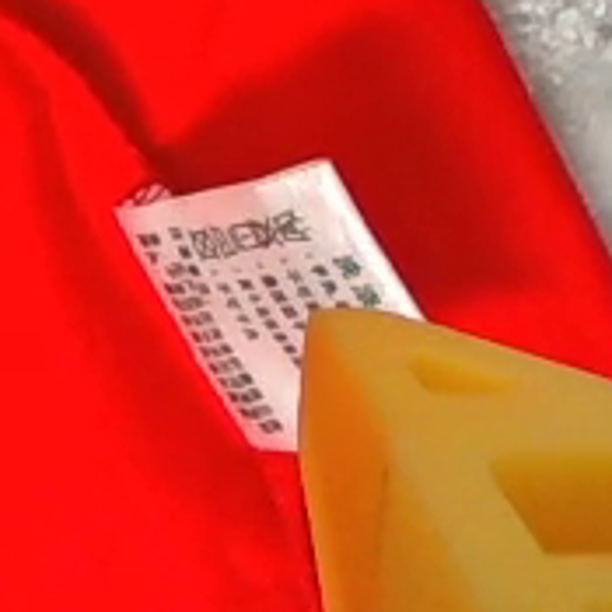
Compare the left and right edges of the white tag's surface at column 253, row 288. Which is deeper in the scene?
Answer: left
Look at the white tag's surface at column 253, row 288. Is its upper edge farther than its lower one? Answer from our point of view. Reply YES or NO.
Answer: NO
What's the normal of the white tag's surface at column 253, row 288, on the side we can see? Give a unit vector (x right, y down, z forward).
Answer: (-0.50, 0.56, -0.66)
